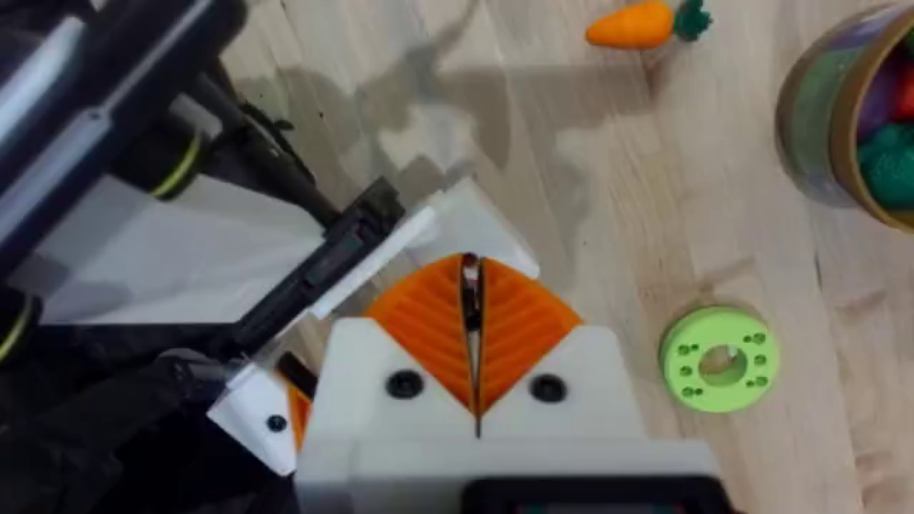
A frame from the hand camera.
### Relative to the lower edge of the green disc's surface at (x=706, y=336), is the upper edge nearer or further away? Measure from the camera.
nearer

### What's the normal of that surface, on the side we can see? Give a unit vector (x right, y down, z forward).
[-0.06, 0.30, -0.95]

